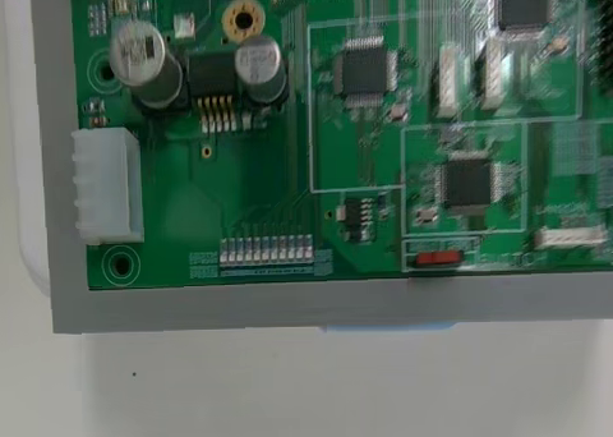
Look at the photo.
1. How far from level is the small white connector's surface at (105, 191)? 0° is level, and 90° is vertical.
11°
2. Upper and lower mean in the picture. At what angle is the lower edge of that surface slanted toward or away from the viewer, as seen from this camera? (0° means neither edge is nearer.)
toward by 7°
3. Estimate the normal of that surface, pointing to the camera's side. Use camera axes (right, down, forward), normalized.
[0.01, -0.09, -1.00]
